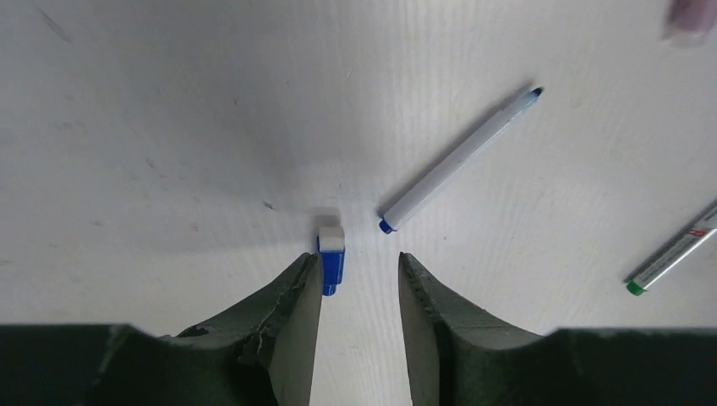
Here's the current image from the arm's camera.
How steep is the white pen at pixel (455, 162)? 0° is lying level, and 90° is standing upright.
2 degrees.
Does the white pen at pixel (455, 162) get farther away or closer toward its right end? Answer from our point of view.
Closer.
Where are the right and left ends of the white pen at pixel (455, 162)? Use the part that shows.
(539, 85) and (381, 229)
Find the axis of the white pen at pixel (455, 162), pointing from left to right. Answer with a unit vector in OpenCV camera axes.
(0.65, -0.64, -0.41)
